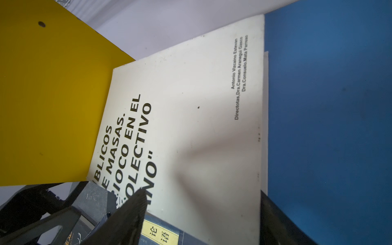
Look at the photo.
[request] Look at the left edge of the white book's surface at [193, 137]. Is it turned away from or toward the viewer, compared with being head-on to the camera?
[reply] Away from the viewer.
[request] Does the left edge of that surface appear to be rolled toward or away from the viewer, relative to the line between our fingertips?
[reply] Away from the viewer.
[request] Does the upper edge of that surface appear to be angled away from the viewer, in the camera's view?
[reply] Yep.
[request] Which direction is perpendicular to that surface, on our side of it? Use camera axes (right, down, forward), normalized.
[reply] (-0.54, -0.21, -0.81)
